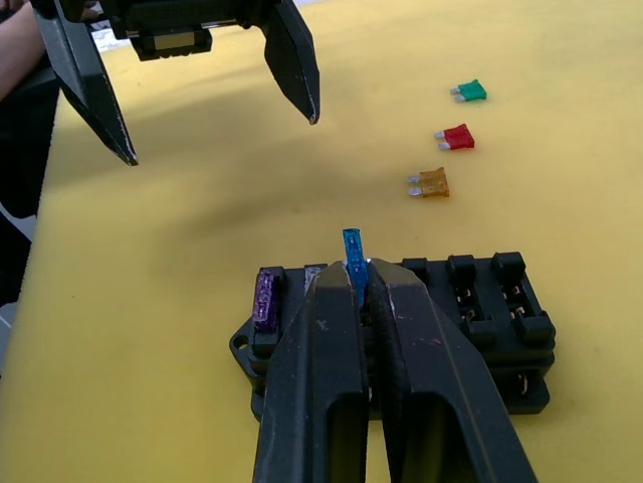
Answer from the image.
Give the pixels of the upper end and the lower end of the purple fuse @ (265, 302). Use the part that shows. (266, 271) and (265, 333)
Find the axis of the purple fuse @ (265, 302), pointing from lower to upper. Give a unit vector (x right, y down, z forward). (-0.08, -0.75, 0.65)
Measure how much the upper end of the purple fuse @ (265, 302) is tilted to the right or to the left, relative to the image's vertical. 1° right
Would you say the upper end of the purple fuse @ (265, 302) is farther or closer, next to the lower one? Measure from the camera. farther
